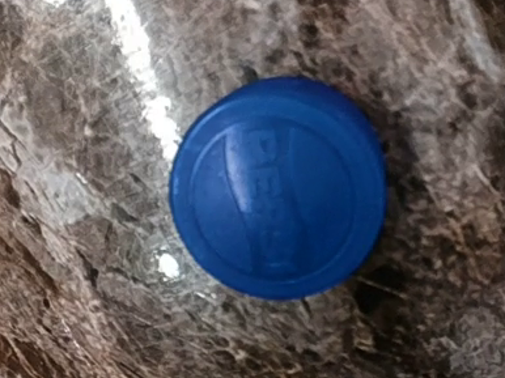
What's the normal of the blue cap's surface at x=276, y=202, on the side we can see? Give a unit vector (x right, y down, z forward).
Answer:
[-0.28, 0.20, -0.94]
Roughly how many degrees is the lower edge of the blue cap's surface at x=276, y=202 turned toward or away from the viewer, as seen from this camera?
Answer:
14 degrees away
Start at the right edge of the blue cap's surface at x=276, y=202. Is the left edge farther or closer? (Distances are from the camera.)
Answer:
farther
